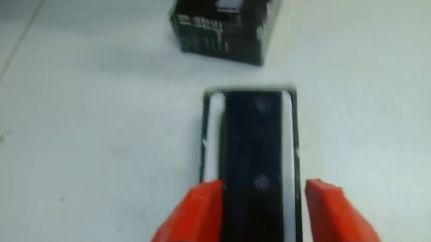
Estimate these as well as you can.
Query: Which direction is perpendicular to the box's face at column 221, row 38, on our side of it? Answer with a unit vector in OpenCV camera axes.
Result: [-0.31, 0.80, -0.50]
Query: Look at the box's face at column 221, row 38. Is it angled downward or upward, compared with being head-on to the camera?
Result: down
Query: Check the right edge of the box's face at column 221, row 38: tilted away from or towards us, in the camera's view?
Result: towards
